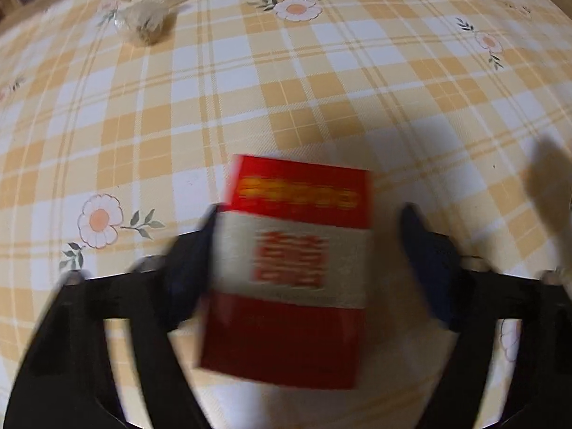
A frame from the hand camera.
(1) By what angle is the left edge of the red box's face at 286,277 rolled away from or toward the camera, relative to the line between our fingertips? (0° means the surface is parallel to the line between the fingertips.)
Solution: 3 deg toward
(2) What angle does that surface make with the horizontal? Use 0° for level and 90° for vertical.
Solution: 2 deg
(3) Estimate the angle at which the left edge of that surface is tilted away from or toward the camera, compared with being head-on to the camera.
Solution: 1 deg away
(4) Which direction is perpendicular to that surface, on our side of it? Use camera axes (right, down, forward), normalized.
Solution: [-0.01, -0.29, -0.96]
